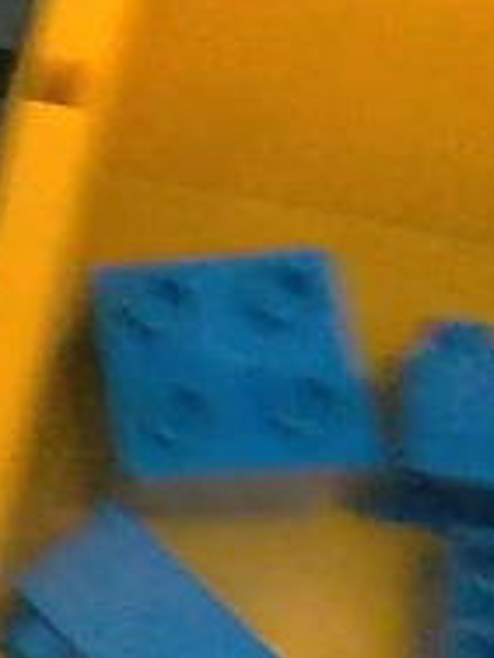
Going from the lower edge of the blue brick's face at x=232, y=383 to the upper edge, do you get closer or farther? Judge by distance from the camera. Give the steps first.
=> Normal (right, down, forward): x=0.23, y=-0.30, z=-0.93
Result: Farther
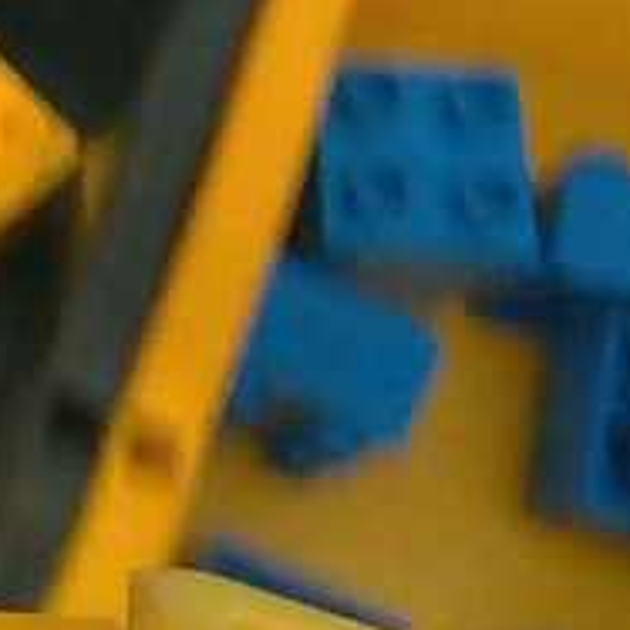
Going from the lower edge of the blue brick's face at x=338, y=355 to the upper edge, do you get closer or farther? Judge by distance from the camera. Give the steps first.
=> Normal (right, down, forward): x=0.34, y=-0.19, z=-0.92
Result: Farther
